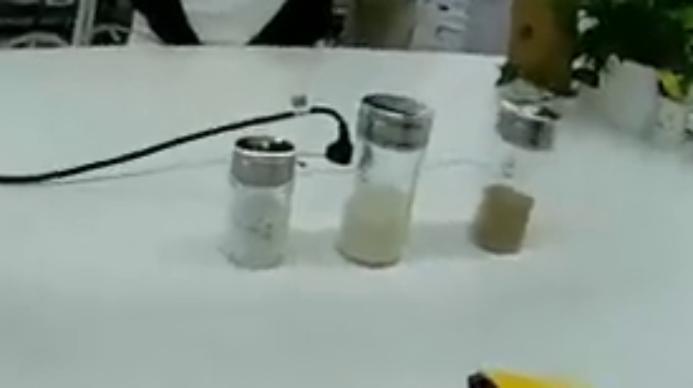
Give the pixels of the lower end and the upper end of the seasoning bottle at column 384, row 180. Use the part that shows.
column 366, row 265 and column 400, row 95
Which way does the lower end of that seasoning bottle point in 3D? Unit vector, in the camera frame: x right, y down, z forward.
(-0.16, 0.89, 0.43)
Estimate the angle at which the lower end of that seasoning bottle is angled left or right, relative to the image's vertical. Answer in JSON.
{"direction": "left", "degrees": 11}
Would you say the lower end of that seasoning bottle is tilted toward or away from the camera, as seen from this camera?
away
